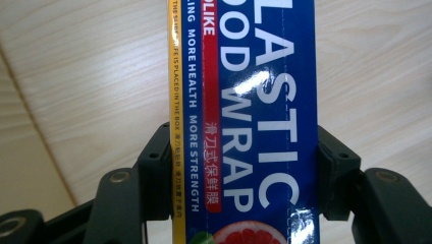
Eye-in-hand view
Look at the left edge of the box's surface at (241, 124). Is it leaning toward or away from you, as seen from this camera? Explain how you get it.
Normal (right, down, forward): x=0.07, y=-0.04, z=-1.00
Result: toward

